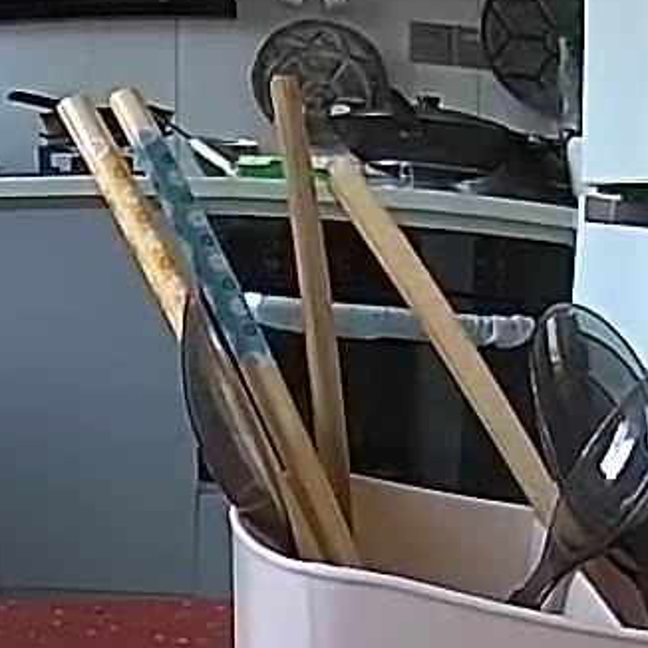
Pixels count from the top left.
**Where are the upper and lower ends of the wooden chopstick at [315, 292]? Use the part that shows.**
[285, 72] and [338, 514]

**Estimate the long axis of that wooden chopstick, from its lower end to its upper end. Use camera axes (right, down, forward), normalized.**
x=-0.09, y=-0.92, z=0.39

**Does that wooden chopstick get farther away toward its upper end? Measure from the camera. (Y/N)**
Y

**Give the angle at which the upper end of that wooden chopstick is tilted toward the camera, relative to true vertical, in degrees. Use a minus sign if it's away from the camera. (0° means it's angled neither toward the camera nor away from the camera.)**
-28

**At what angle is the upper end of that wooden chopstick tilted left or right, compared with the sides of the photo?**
Left by 7°.

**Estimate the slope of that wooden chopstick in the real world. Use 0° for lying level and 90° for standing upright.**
61°.

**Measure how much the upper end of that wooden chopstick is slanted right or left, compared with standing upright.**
Left by 8°.

